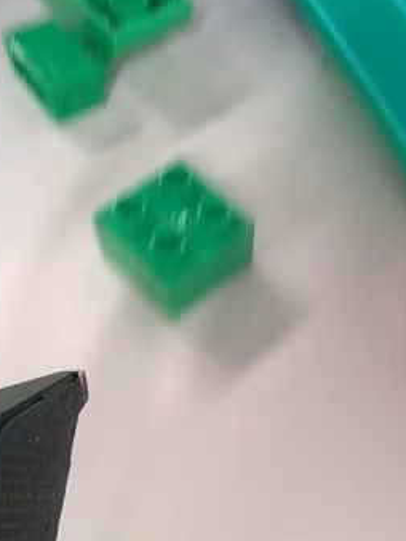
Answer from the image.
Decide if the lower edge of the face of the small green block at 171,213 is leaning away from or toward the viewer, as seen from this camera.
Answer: toward
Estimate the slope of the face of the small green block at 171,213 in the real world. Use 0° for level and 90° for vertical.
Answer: 6 deg
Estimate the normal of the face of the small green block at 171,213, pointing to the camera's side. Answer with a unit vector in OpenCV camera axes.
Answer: x=0.03, y=-0.53, z=-0.85
